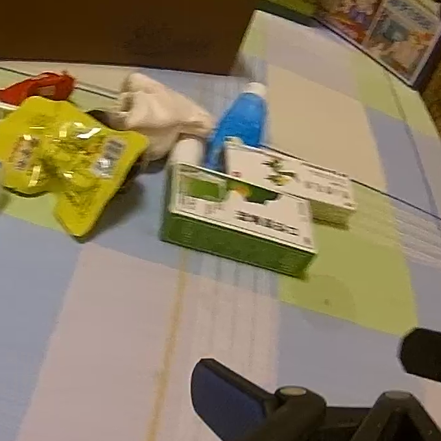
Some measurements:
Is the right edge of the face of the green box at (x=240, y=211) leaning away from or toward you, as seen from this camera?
Away.
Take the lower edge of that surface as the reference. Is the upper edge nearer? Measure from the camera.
No.
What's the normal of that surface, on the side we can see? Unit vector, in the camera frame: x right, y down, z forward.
x=0.38, y=-0.63, z=-0.67
